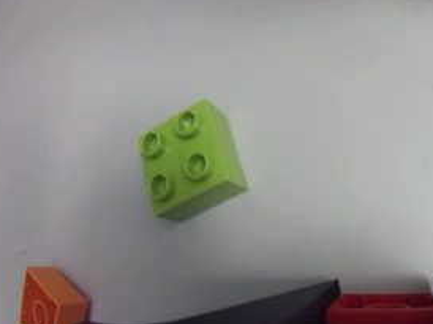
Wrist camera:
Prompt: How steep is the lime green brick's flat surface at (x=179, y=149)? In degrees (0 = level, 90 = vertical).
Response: 1 deg.

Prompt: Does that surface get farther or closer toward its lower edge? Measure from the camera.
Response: Closer.

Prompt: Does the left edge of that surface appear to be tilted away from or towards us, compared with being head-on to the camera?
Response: Away.

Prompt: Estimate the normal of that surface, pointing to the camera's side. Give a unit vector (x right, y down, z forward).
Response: x=-0.45, y=-0.22, z=-0.86

